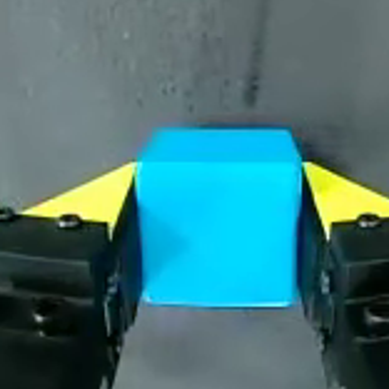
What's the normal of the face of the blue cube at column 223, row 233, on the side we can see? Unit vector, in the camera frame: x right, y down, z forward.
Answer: (-0.08, 0.32, -0.94)
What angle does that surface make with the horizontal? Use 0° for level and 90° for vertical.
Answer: 6 deg
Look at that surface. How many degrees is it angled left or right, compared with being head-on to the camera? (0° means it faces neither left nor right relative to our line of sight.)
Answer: 2 deg left
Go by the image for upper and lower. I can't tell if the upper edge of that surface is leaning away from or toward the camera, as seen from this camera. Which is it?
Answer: toward
